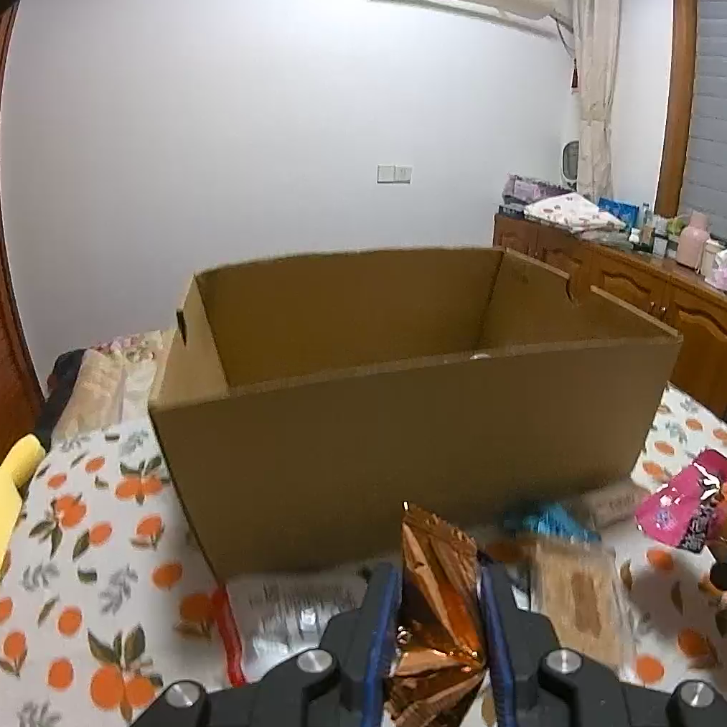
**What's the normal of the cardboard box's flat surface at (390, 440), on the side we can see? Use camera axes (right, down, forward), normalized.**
x=0.28, y=0.46, z=-0.84

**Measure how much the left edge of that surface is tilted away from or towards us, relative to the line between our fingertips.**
25° towards

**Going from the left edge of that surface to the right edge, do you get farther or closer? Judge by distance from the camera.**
Farther

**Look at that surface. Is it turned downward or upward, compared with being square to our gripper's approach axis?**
Down

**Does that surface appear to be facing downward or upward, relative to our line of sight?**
Down

